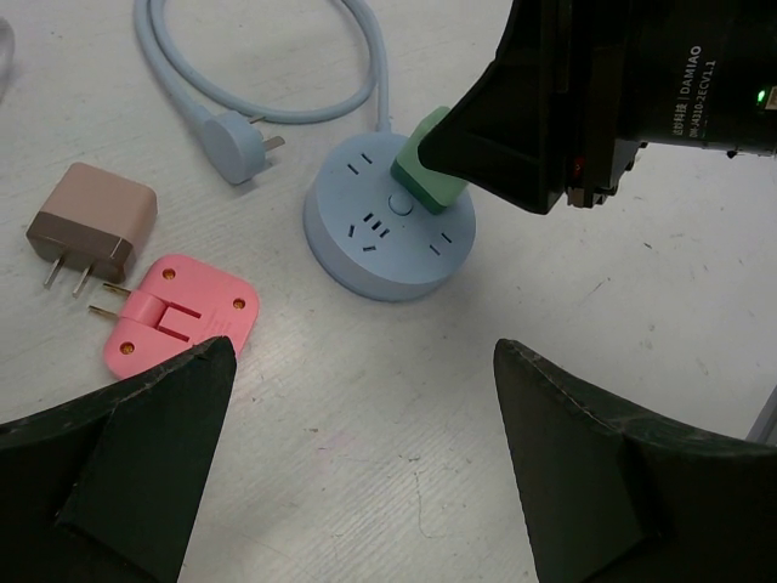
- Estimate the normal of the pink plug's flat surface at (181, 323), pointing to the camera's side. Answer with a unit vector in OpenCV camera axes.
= (0.37, -0.35, -0.86)
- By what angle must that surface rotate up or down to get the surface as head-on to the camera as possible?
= turn it down by 17 degrees
